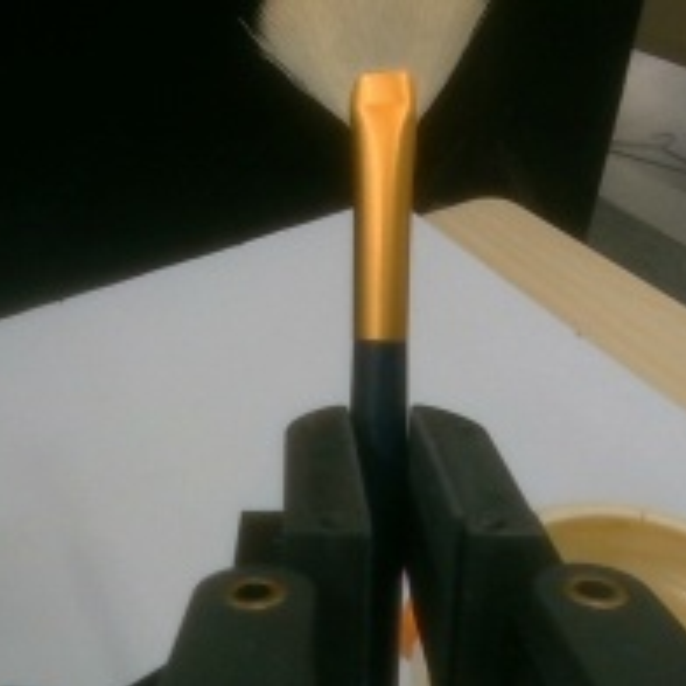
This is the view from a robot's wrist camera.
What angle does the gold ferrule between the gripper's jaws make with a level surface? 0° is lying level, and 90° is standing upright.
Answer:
55°
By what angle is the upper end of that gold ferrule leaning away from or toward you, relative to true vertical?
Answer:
Away by 35°
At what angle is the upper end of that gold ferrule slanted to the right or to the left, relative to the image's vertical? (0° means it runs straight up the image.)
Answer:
Right by 1°
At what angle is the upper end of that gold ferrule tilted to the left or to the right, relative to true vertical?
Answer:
0°
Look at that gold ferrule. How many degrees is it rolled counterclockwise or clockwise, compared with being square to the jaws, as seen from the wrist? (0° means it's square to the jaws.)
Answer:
0°
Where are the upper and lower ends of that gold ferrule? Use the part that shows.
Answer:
(386, 72) and (381, 341)
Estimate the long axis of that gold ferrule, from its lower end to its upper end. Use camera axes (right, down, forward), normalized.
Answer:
(0.01, -1.00, -0.04)
